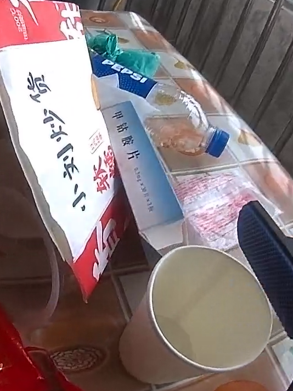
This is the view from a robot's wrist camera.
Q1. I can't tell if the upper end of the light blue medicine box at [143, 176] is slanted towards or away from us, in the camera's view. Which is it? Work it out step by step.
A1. Ends: upper [115, 104]; lower [171, 248]
Axis, lower to upper (right, down, forward): [-0.29, -0.76, 0.58]
Result: Away

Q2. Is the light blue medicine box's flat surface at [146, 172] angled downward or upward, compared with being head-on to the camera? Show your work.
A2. Normal (right, down, forward): [-0.13, -0.58, -0.81]
Result: Up

